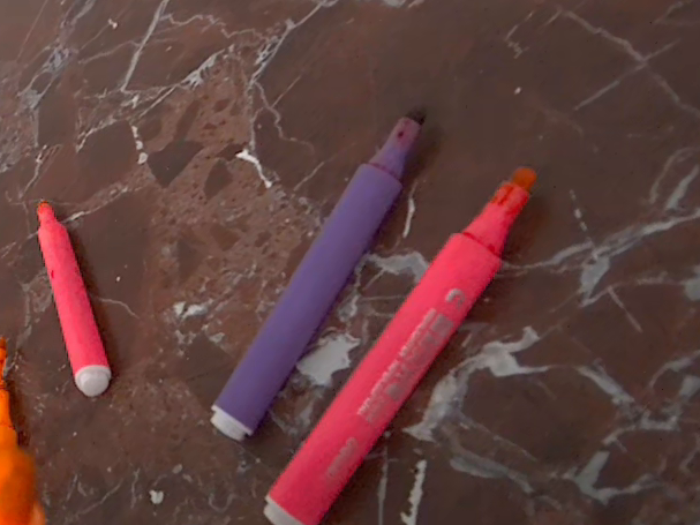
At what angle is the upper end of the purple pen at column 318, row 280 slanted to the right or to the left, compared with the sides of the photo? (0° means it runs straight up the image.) 31 deg right
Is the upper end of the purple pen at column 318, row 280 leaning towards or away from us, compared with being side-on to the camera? away
